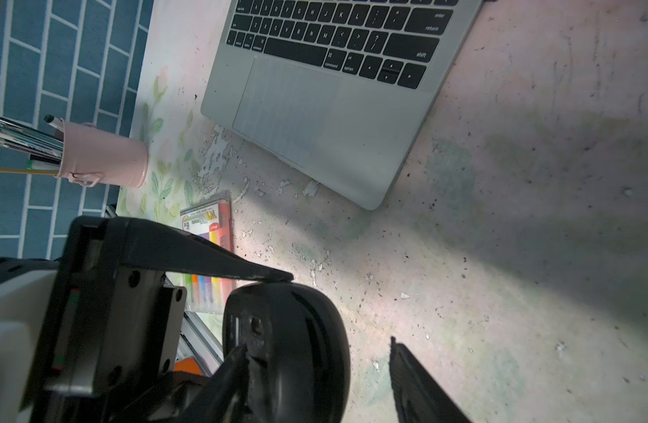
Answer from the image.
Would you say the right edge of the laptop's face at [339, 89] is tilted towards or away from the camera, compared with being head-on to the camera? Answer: towards the camera
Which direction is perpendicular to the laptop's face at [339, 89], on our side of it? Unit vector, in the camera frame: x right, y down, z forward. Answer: [-0.51, -0.05, -0.86]
